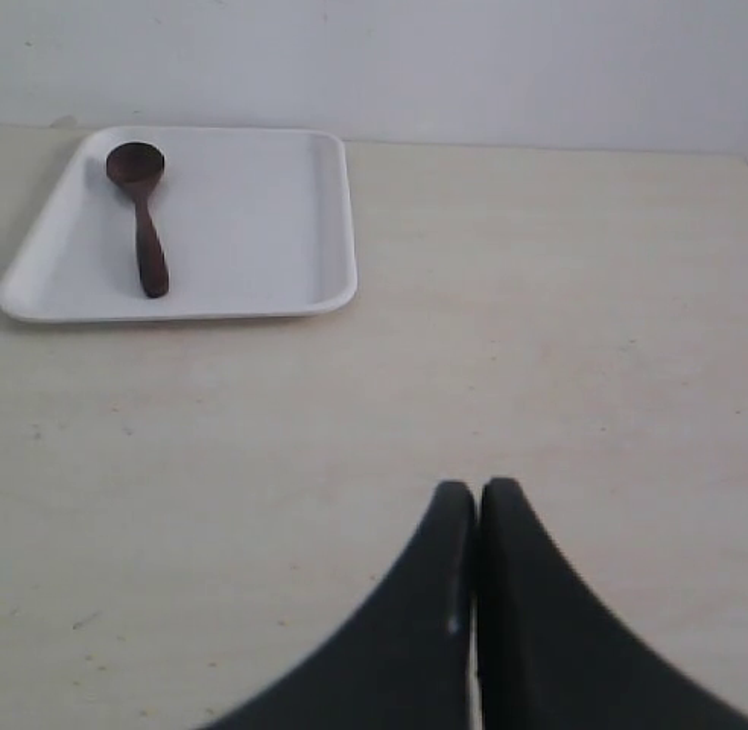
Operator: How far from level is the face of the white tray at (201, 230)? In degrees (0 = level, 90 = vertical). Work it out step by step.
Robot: Normal (right, down, forward): (0.01, -0.77, -0.64)
Up: (0.01, -0.77, -0.64)
Result: 0°
